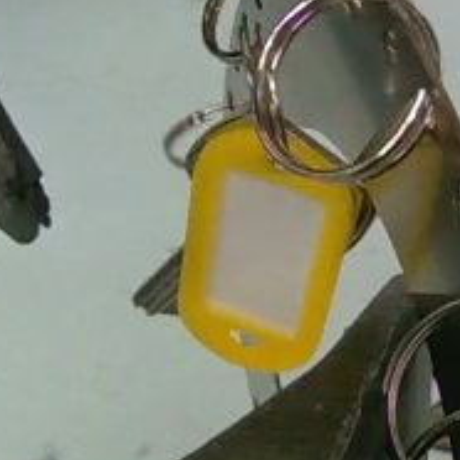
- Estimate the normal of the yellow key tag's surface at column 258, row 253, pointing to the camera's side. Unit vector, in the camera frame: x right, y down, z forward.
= x=-0.35, y=0.56, z=-0.75
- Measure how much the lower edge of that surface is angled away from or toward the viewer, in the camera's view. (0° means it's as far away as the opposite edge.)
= Away by 38 deg.
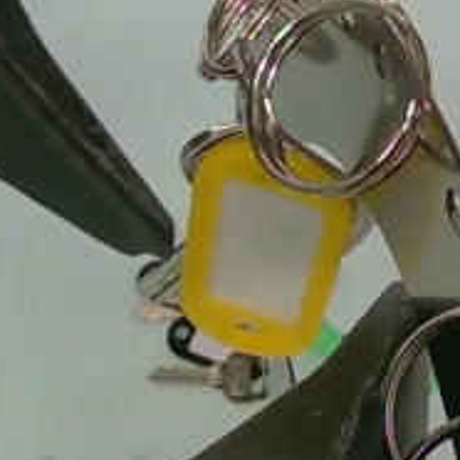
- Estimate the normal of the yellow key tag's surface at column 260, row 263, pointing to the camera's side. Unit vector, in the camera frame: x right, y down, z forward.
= x=-0.31, y=0.71, z=-0.63
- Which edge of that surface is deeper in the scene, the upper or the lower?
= Lower.
